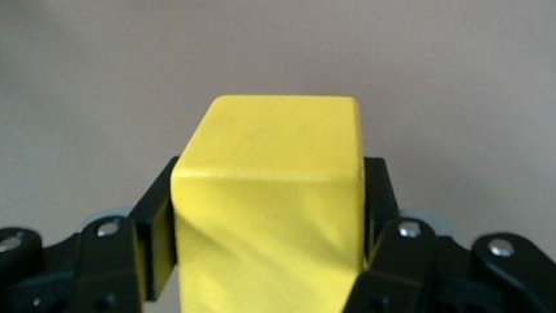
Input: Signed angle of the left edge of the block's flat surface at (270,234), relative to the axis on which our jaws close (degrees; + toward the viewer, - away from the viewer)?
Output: -6
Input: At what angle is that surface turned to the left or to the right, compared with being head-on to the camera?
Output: 12° to the left
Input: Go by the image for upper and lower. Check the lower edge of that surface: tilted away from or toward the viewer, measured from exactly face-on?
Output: away from the viewer
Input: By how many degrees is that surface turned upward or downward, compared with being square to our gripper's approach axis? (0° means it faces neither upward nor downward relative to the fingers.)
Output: 4° downward
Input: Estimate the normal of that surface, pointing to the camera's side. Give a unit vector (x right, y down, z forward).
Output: [-0.15, 0.47, -0.87]
